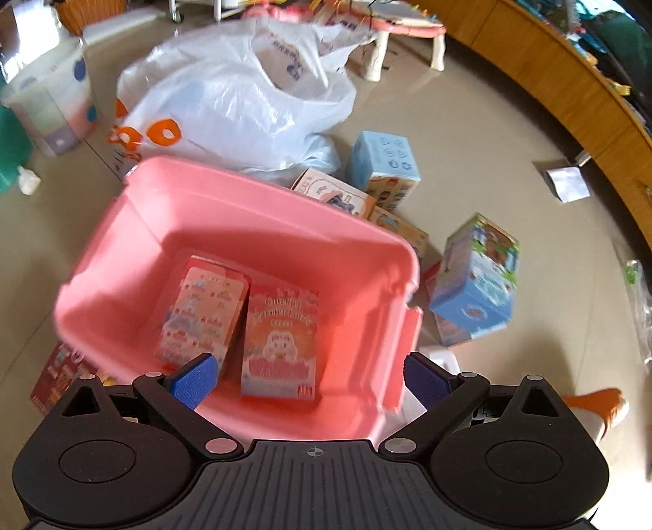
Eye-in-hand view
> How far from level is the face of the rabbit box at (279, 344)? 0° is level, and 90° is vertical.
2 degrees.
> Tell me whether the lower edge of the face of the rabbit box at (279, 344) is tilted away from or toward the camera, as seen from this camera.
Toward.
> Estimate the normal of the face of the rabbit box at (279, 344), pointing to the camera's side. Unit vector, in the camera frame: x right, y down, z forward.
x=0.23, y=-0.40, z=-0.89
